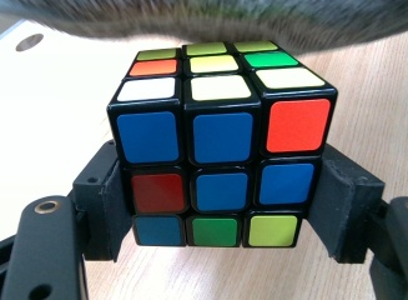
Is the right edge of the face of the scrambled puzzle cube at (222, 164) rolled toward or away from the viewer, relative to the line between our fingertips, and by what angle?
toward the viewer by 1 deg
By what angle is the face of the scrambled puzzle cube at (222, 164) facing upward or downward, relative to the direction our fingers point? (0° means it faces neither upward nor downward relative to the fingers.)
downward by 11 deg
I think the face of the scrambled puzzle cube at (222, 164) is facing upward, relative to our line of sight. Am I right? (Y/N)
N
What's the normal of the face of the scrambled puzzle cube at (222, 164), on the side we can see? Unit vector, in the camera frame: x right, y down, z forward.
(0.03, 0.50, -0.87)
